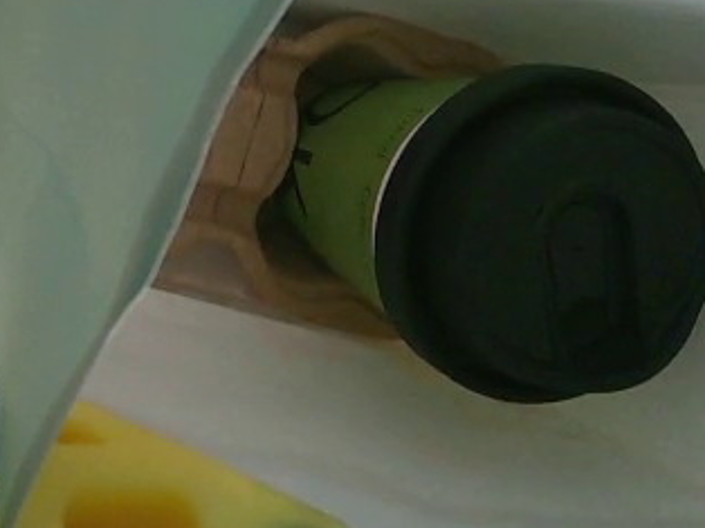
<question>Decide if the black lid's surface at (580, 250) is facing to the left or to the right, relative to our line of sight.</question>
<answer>Right.</answer>
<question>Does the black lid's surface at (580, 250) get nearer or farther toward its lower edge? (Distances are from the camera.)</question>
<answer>Farther.</answer>
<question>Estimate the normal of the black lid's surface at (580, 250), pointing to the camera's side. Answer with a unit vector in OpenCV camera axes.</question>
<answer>x=0.48, y=0.25, z=-0.84</answer>
